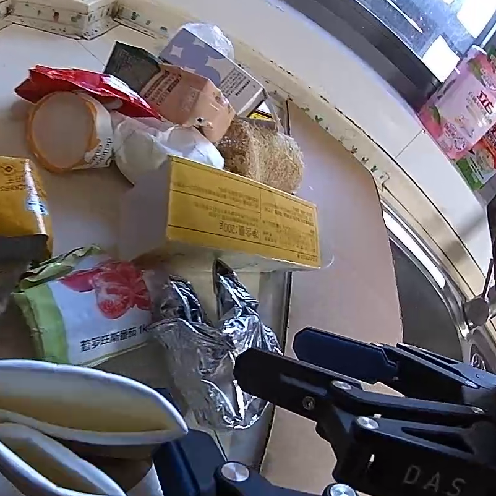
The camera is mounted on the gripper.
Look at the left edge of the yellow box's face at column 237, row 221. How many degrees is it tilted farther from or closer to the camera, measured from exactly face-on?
42 degrees closer to the camera
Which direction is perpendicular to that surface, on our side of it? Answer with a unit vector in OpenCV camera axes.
x=0.69, y=-0.05, z=-0.72
